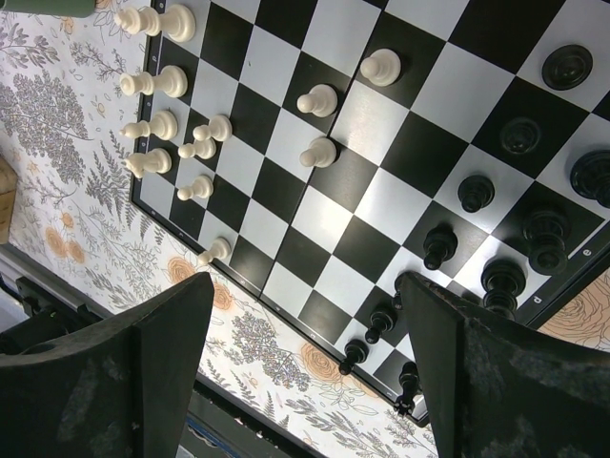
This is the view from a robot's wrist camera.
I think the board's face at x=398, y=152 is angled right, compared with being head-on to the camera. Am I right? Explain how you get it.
Normal (right, down, forward): [-0.49, 0.36, -0.79]
Result: no
